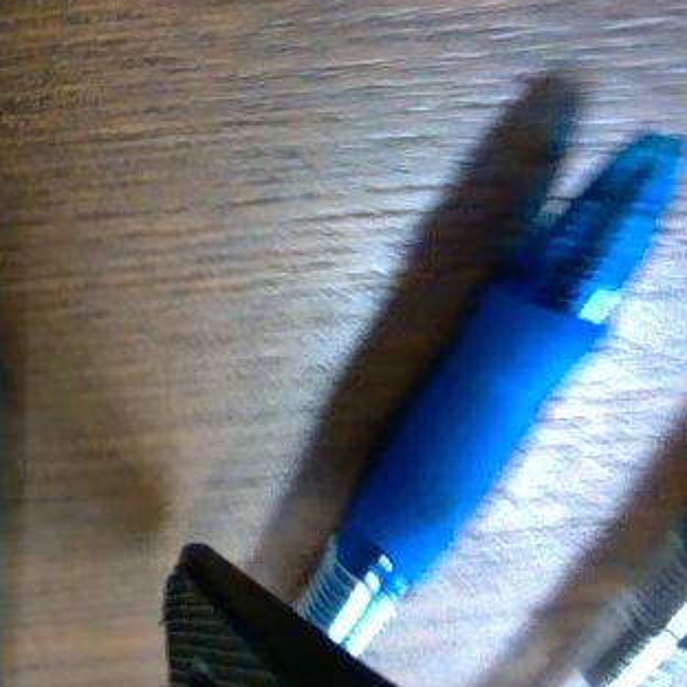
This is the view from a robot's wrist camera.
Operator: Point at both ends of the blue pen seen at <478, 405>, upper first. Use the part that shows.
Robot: <659, 135> and <326, 634>
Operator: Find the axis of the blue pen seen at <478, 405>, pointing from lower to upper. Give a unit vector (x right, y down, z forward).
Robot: (0.39, -0.84, -0.39)
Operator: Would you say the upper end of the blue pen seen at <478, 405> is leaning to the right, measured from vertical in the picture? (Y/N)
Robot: Y
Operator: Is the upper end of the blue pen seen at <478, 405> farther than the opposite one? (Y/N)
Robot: N
